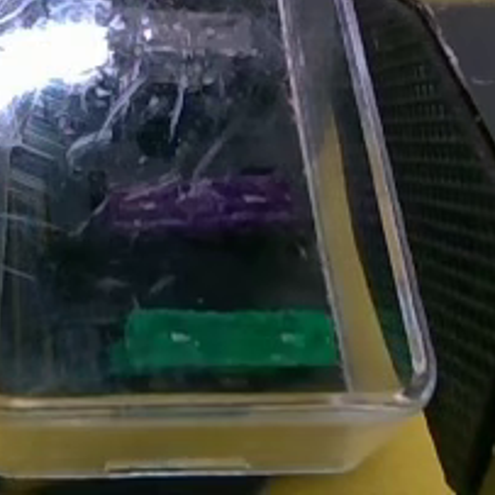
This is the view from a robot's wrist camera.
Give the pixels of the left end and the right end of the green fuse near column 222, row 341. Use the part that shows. column 112, row 344 and column 334, row 338
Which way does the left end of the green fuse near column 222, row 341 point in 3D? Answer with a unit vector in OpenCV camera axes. (-0.99, 0.06, -0.13)
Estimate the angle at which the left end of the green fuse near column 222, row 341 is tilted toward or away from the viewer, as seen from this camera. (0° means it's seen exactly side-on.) 6 degrees toward the viewer
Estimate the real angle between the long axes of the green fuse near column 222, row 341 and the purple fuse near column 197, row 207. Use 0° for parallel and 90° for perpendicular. 5 degrees
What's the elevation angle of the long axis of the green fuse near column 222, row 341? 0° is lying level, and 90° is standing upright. 7 degrees
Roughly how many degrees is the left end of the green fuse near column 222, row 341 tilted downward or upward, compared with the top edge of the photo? 2 degrees downward
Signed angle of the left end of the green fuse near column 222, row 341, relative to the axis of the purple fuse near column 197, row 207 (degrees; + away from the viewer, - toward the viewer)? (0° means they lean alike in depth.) 4
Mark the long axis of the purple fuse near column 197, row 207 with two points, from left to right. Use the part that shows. column 101, row 215 and column 295, row 198
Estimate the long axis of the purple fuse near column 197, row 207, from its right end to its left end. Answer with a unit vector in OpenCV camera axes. (-0.97, 0.11, -0.21)
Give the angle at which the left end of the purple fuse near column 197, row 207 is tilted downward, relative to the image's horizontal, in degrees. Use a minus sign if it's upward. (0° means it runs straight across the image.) 5
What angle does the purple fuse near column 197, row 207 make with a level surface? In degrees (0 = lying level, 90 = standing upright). 4 degrees
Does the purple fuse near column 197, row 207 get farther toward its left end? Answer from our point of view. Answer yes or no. no
